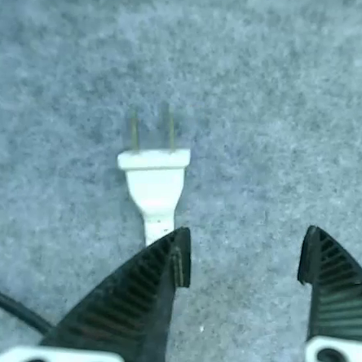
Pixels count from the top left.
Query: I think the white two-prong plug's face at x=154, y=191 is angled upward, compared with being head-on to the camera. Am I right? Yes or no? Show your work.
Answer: Normal (right, down, forward): x=0.01, y=0.32, z=-0.95
Result: no
